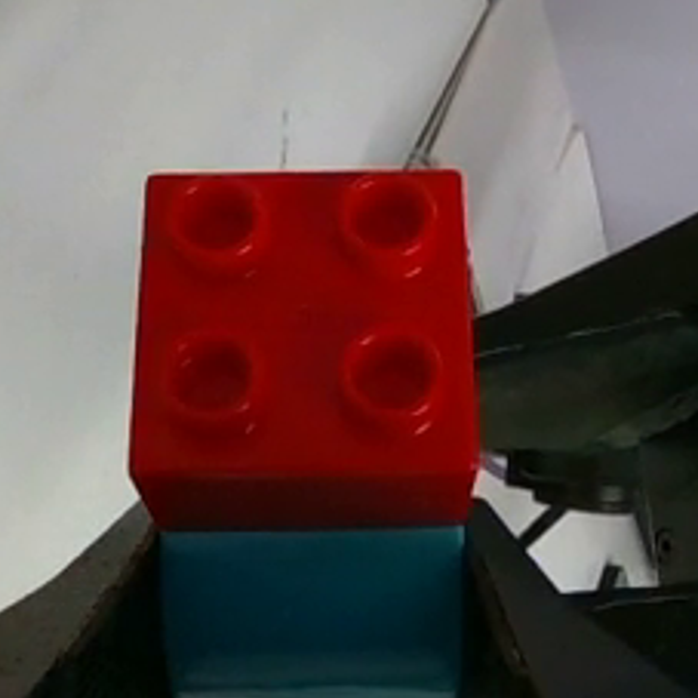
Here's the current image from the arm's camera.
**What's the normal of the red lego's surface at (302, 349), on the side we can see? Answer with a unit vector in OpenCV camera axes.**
x=0.00, y=-0.37, z=-0.93

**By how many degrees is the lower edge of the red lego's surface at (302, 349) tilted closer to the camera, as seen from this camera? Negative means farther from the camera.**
22

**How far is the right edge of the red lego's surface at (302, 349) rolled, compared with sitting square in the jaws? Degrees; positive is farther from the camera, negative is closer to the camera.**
1

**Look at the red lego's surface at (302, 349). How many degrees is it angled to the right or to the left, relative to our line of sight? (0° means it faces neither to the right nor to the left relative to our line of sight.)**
2° left

